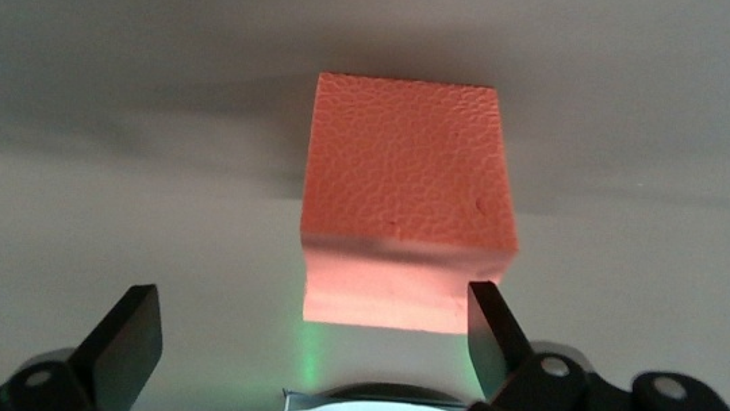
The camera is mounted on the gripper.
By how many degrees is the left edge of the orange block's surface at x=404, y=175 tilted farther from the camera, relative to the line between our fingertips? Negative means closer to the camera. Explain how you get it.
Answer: Normal (right, down, forward): (0.08, -0.54, -0.84)
Line between the fingertips: (1.00, -0.02, 0.03)
Result: -3
